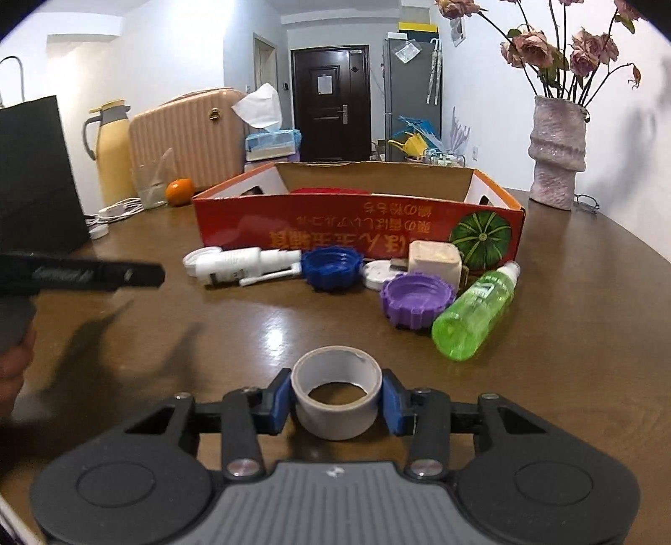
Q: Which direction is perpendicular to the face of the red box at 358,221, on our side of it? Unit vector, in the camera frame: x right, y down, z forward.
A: (-0.21, 0.49, -0.85)
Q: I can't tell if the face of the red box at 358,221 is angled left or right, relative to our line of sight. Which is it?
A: Left.
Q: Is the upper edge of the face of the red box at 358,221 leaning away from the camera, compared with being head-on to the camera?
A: No.
